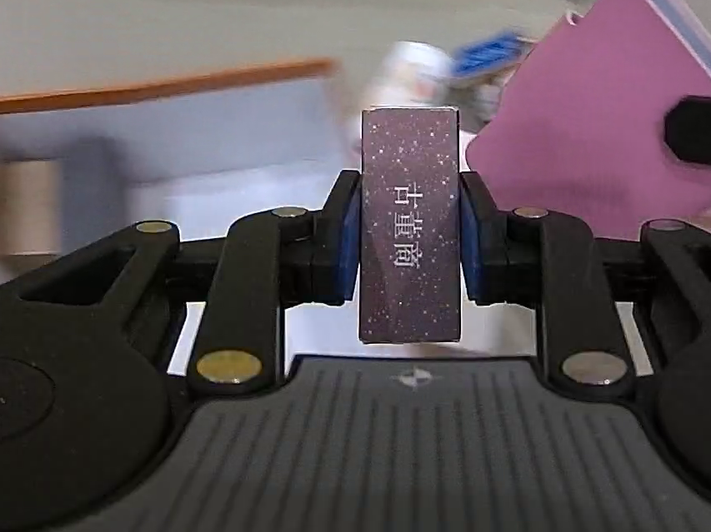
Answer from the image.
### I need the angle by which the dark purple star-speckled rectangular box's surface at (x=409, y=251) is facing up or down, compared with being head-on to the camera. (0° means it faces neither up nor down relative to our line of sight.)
2 deg up.

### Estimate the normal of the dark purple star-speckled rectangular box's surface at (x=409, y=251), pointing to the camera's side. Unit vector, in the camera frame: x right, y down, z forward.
[-0.09, 0.00, -1.00]

